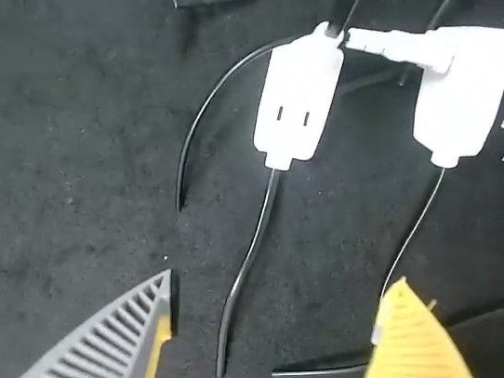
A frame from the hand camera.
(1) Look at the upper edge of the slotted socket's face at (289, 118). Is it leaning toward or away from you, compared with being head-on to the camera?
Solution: Toward me.
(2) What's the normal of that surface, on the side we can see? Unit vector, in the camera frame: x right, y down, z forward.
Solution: x=-0.05, y=0.41, z=-0.91
